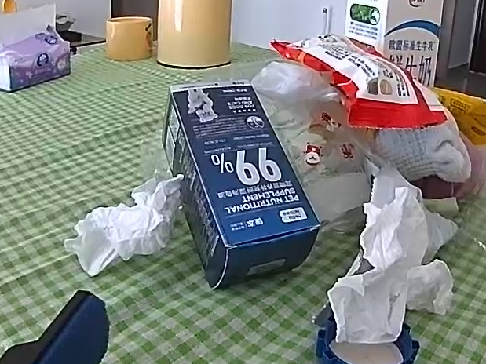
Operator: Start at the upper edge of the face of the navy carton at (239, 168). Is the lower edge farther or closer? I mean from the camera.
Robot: Closer.
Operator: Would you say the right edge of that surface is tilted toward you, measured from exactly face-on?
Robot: Nope.
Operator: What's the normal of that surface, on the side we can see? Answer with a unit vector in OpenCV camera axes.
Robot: (0.19, -0.59, -0.79)
